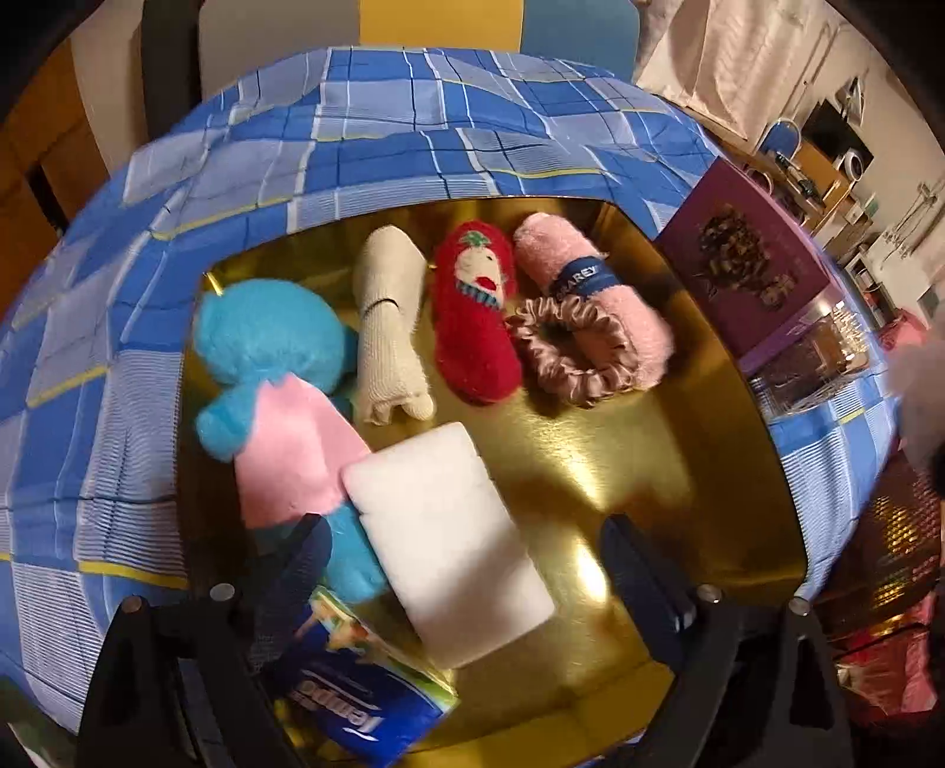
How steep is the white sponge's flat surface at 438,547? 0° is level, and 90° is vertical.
9 degrees

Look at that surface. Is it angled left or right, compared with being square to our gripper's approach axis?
Right

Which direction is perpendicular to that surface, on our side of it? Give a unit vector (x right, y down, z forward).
[0.20, -0.34, -0.92]

